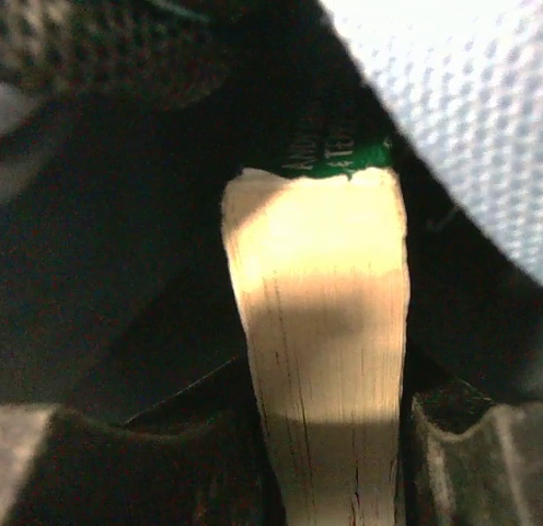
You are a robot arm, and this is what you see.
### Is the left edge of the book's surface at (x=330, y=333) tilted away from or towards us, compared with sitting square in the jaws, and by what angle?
Towards by 2°

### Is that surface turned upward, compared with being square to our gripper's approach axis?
Yep

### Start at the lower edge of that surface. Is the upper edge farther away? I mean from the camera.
Nope

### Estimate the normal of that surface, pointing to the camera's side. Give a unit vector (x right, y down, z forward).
(-0.13, 0.44, -0.89)

